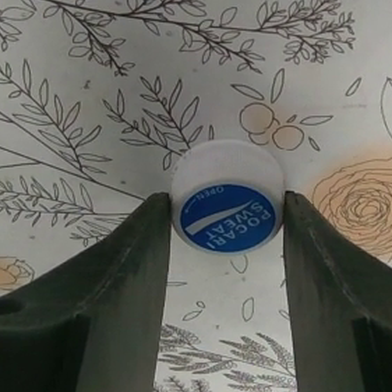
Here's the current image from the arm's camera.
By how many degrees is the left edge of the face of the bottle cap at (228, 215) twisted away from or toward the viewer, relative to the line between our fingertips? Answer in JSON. {"direction": "toward", "degrees": 2}
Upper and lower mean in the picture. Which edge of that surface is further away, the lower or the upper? the lower edge
